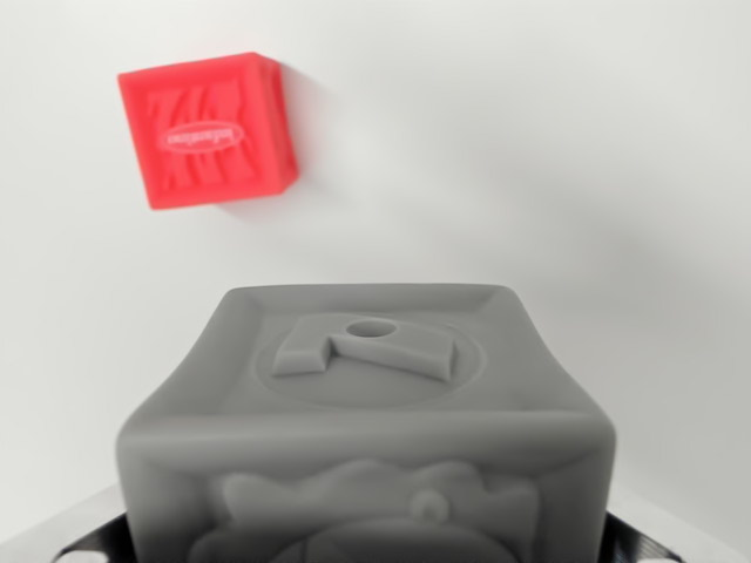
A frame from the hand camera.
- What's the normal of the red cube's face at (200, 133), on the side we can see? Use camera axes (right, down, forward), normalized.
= (-0.02, 0.25, -0.97)
